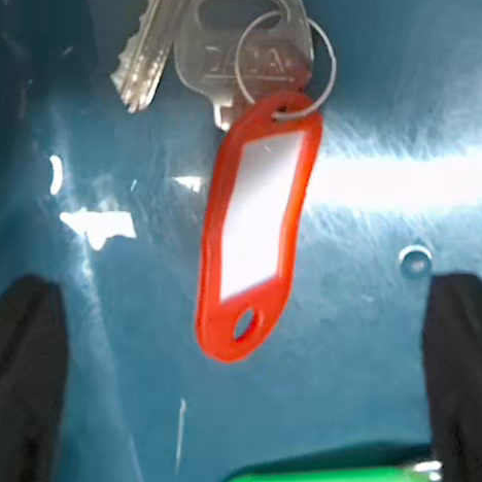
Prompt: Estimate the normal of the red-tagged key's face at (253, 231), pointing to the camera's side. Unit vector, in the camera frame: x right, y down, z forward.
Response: (0.36, 0.55, -0.75)

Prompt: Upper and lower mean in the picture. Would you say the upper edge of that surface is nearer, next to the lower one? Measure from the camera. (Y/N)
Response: Y

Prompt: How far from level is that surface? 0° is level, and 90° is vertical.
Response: 27 degrees.

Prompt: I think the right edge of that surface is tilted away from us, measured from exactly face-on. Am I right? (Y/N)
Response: Y

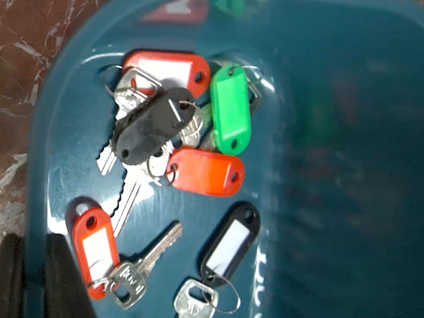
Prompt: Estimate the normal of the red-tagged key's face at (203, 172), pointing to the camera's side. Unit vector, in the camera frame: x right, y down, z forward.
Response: (0.59, 0.27, -0.76)

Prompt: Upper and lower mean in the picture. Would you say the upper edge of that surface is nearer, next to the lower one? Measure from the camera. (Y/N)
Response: Y

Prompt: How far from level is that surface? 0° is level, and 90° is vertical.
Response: 4 degrees.

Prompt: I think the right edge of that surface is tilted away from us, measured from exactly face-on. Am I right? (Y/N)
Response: Y

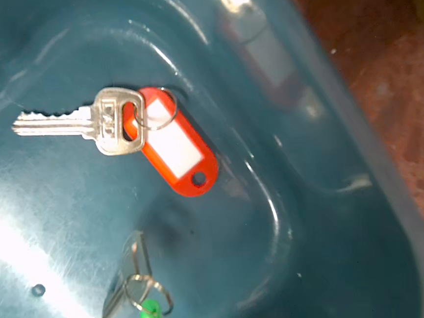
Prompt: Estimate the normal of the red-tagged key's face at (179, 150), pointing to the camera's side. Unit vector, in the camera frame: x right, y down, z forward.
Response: (0.20, 0.17, -0.96)

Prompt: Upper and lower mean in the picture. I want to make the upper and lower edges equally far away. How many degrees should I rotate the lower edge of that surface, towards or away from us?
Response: Turn it 9 degrees towards us.

